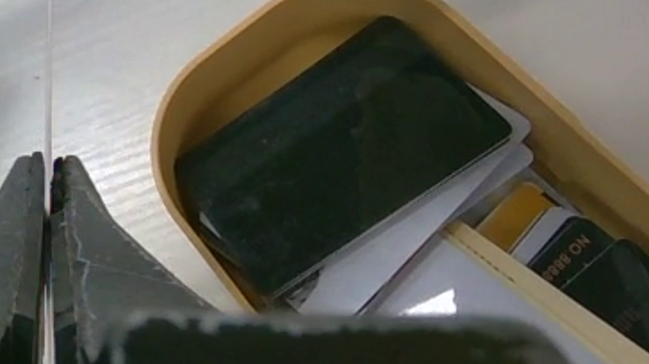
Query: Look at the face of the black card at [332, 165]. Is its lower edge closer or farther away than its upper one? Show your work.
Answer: Normal (right, down, forward): x=-0.08, y=-0.33, z=-0.94
Result: closer
